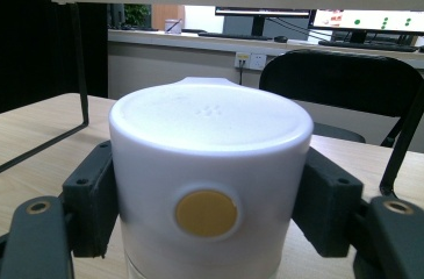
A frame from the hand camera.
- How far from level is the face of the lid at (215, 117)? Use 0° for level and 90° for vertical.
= 4 degrees
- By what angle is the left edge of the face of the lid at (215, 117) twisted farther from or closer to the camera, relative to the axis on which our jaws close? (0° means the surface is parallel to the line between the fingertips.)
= 1 degree closer to the camera
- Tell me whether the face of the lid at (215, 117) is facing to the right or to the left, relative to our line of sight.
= to the right
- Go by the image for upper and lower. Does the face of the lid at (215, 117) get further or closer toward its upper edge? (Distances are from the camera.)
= further
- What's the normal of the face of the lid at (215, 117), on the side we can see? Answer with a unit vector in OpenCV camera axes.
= [0.09, -0.87, -0.49]
